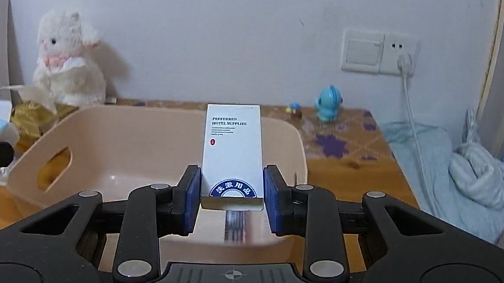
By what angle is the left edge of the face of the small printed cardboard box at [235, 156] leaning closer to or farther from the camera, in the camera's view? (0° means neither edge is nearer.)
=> closer by 1 deg
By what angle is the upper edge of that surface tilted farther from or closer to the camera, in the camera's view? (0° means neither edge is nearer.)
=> farther by 34 deg
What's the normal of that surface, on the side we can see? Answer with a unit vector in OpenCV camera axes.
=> x=0.05, y=-0.60, z=-0.80
